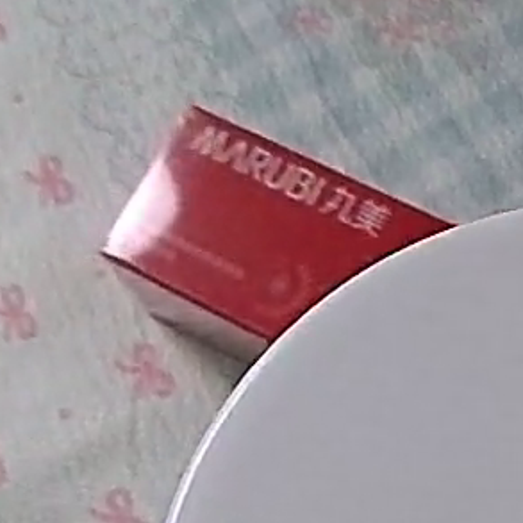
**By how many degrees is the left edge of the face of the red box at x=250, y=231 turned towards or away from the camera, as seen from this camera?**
Away from the camera by 11°.

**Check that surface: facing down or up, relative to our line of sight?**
Up.

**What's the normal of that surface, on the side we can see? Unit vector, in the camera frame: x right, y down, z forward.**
x=-0.17, y=-0.35, z=-0.92

